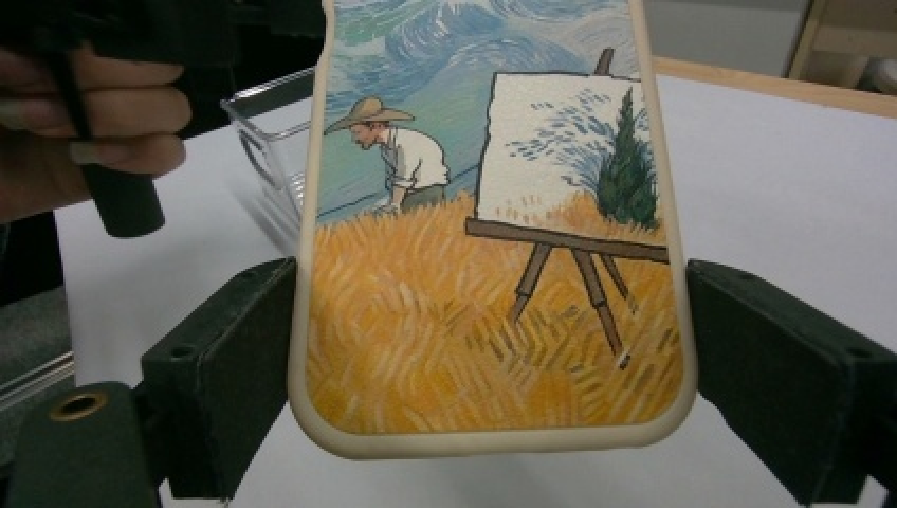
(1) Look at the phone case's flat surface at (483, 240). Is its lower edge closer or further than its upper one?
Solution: Closer.
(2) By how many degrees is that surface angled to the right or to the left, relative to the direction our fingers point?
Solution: 2° to the left.
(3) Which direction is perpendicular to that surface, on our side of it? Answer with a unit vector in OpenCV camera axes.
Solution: x=-0.02, y=-0.23, z=-0.97
